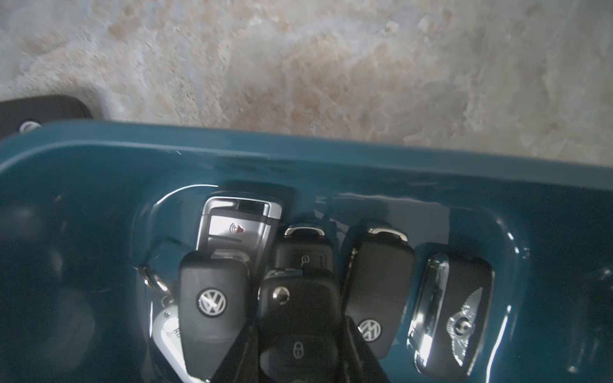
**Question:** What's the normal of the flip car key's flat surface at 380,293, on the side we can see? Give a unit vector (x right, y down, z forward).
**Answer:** [0.02, 0.05, -1.00]

